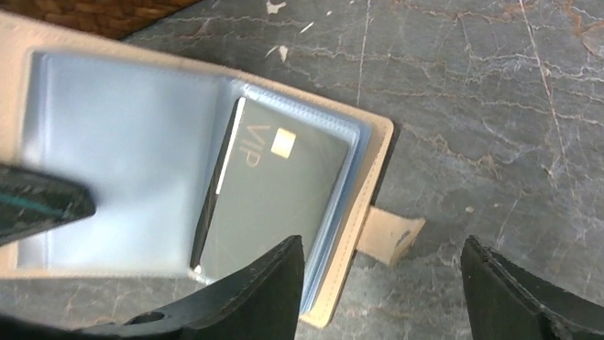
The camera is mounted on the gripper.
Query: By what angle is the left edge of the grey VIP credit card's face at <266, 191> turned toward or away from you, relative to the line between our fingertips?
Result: toward me by 4 degrees
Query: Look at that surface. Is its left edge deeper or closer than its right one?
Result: deeper
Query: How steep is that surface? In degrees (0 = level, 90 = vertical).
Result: 27 degrees
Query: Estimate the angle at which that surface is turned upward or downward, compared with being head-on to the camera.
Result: downward by 19 degrees
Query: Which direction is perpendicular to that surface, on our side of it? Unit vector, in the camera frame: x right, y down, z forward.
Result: [-0.13, 0.26, -0.96]
